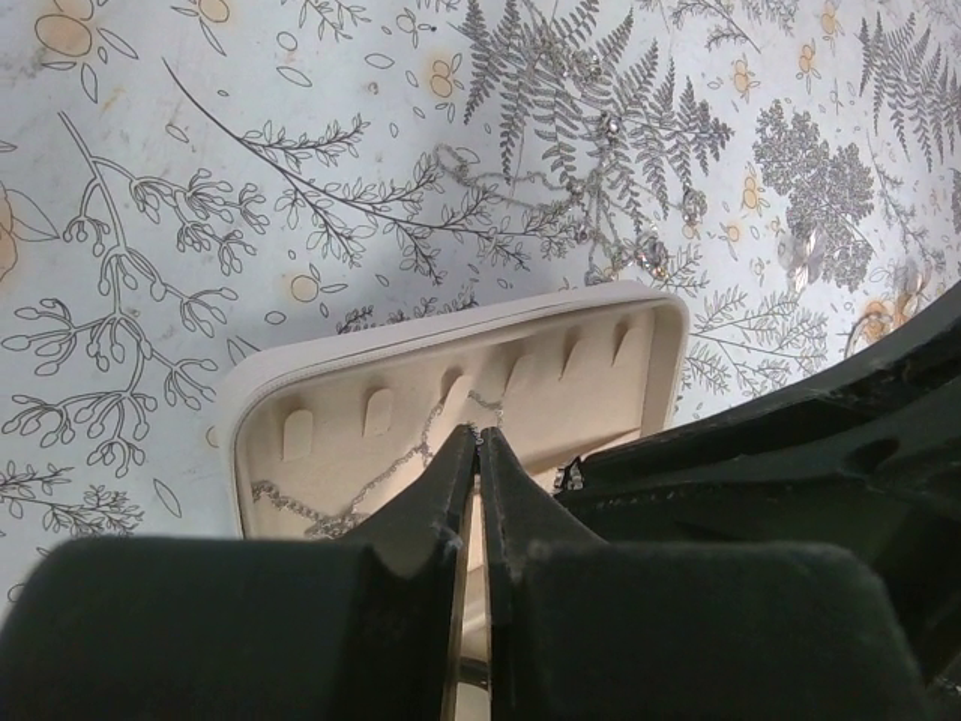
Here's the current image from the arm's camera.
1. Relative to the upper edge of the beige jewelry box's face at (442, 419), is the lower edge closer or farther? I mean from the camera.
farther
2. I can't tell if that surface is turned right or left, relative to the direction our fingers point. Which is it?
right
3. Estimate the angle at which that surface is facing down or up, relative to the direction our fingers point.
up by 18 deg
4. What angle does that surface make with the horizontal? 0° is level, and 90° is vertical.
27 deg
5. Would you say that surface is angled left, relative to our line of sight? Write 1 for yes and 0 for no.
0
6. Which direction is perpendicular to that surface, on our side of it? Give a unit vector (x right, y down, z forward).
x=0.51, y=0.45, z=-0.73
